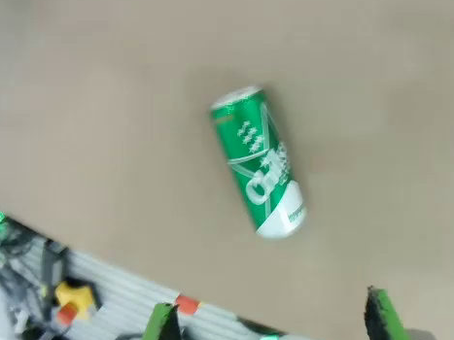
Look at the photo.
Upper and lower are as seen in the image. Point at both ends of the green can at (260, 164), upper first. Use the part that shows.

(234, 91) and (287, 236)

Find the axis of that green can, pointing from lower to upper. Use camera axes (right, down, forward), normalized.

[-0.36, -0.91, -0.22]

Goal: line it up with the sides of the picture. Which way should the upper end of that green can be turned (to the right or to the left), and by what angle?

Turn it 20 degrees right

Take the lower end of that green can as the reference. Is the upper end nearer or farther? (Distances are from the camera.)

Nearer

